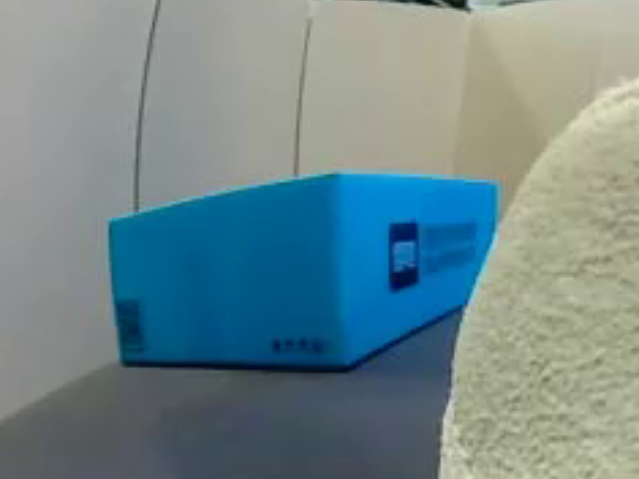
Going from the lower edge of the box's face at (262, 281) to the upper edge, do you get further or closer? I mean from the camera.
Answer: Closer
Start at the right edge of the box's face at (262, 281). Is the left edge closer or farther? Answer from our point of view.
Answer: Farther
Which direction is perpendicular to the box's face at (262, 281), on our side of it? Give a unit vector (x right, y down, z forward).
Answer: x=-0.56, y=0.09, z=-0.82
